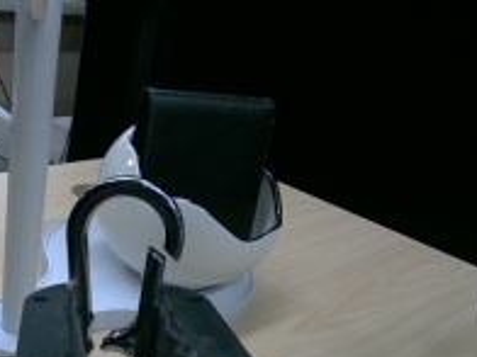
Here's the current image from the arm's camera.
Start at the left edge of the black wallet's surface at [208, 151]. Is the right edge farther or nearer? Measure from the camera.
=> farther
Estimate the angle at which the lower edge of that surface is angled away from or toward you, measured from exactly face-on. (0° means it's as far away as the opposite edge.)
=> away by 5°
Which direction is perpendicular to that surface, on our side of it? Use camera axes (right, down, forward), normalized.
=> (0.56, 0.12, -0.82)
